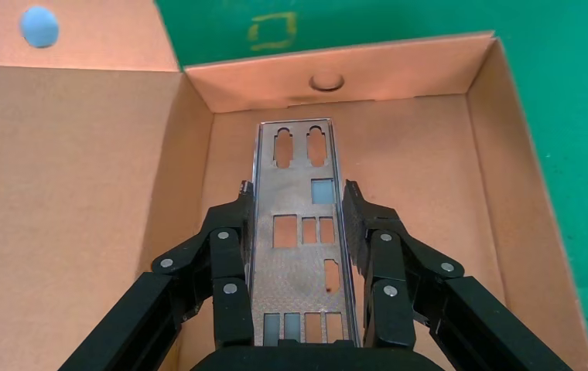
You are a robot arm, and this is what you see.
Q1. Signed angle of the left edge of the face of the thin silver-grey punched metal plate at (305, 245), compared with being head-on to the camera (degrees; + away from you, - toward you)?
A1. 0

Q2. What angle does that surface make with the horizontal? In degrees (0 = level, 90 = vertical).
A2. 14°

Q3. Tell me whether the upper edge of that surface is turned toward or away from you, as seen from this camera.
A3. Away from me

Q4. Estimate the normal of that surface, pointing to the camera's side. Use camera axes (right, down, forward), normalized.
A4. [-0.03, -0.60, -0.80]

